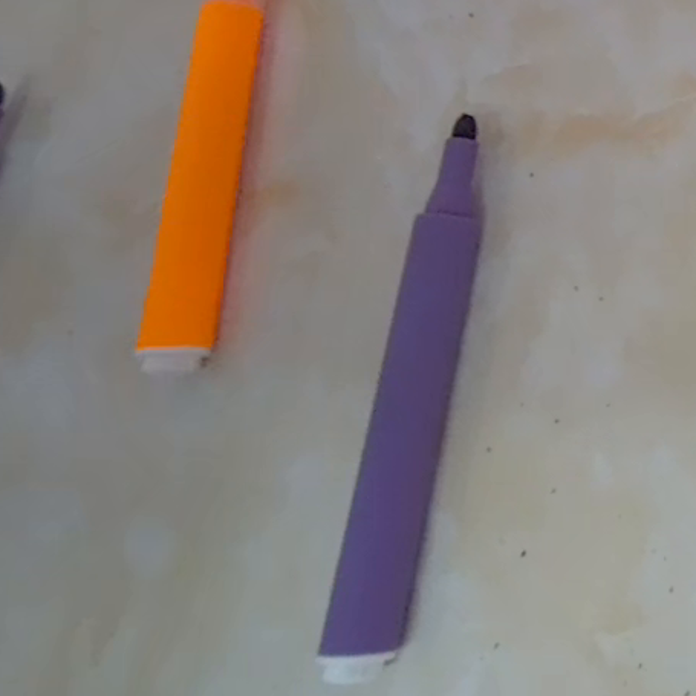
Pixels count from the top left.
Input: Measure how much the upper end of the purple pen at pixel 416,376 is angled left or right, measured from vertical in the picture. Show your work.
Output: Ends: upper 471,115; lower 352,681
Result: Right by 12 degrees
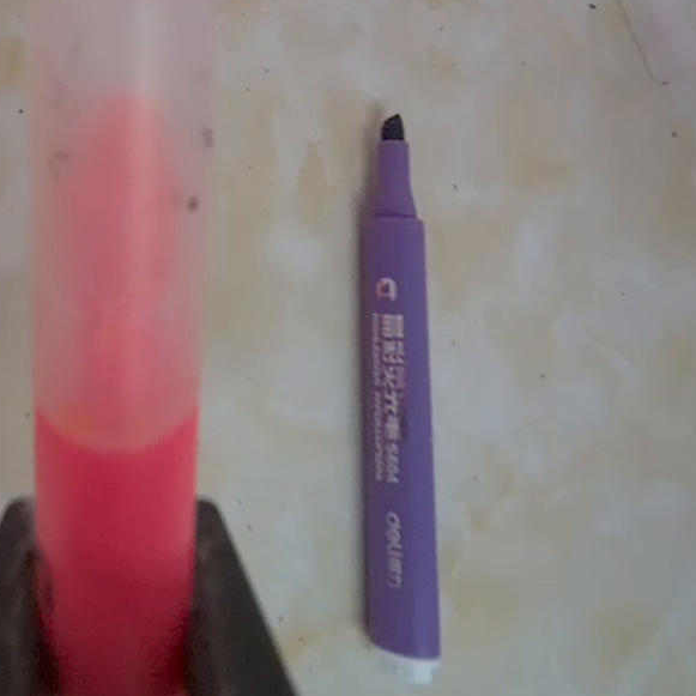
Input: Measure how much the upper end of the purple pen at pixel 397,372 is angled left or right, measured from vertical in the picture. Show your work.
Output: Ends: upper 388,115; lower 406,680
Result: Left by 2 degrees
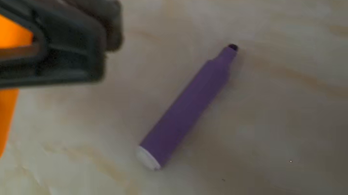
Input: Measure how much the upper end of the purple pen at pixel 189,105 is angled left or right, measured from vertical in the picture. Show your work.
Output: Ends: upper 235,45; lower 144,164
Result: Right by 37 degrees
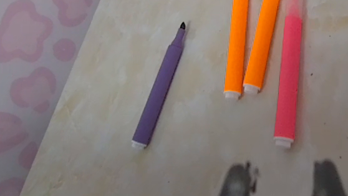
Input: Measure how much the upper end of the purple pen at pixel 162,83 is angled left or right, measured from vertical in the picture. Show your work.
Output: Ends: upper 184,23; lower 137,149
Result: Right by 21 degrees
